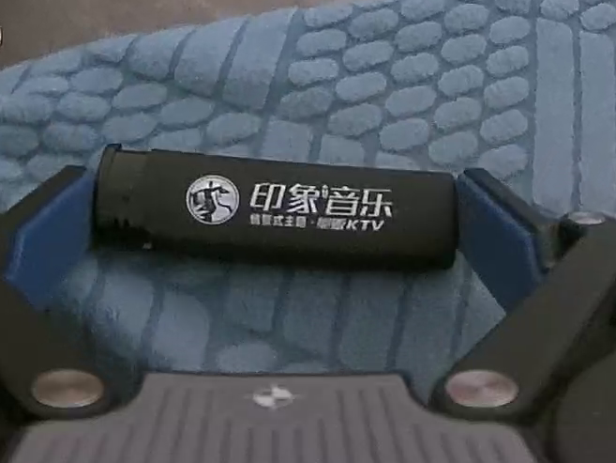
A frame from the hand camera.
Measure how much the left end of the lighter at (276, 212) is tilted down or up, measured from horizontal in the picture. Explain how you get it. Ends: left (92, 190); right (461, 224)
Result: 5° up
